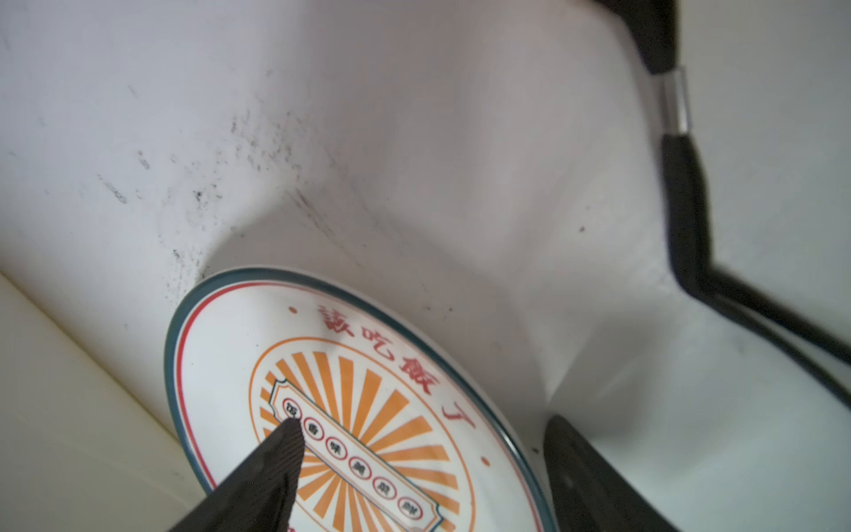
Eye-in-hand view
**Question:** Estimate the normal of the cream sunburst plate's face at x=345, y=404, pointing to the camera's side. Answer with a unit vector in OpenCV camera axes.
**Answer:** (-0.32, 0.31, -0.90)

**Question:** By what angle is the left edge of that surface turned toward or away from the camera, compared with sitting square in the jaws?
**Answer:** 19° away

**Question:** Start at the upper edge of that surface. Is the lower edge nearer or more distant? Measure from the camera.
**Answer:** more distant

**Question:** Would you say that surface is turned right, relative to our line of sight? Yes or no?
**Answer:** no

